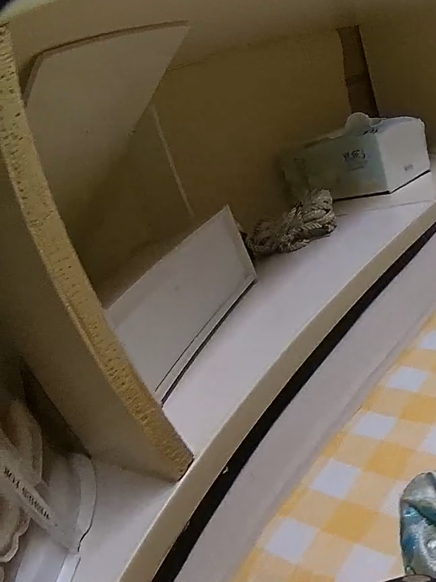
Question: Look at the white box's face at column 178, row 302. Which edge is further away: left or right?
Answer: Right

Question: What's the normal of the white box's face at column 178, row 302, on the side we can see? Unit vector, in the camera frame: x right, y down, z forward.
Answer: (0.75, -0.17, -0.63)

